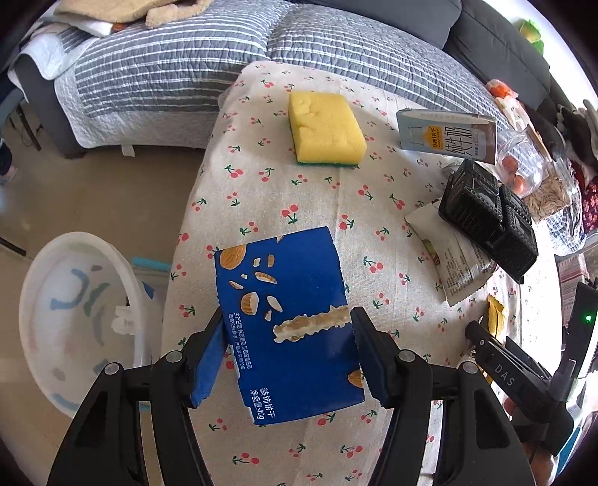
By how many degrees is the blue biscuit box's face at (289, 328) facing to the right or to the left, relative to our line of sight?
1° right.
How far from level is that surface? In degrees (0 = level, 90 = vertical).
9°.
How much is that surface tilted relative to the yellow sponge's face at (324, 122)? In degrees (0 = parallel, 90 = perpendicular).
5°.
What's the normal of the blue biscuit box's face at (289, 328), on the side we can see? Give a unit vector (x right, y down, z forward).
x=0.05, y=-0.32, z=-0.95
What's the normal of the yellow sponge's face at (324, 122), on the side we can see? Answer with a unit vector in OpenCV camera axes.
x=0.12, y=-0.35, z=-0.93
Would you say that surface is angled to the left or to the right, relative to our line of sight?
Right.
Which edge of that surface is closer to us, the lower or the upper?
Lower.
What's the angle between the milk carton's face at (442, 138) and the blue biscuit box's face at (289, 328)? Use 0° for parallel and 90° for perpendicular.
81°.
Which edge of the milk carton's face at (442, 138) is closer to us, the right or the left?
Right.
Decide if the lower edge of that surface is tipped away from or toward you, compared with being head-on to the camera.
Away.
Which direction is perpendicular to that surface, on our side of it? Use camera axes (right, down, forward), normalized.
x=-0.66, y=0.62, z=-0.41
